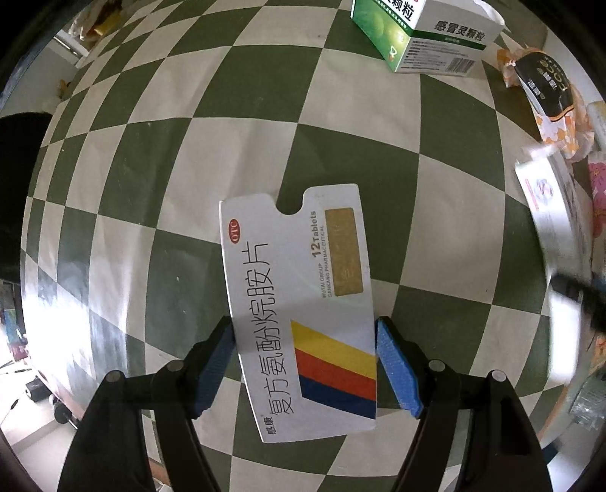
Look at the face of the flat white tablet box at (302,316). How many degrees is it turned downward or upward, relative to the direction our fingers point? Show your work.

Normal (right, down, forward): (-0.01, -0.08, -1.00)
Fingers: (-0.01, -0.21, 0.98)
Result: upward by 17 degrees

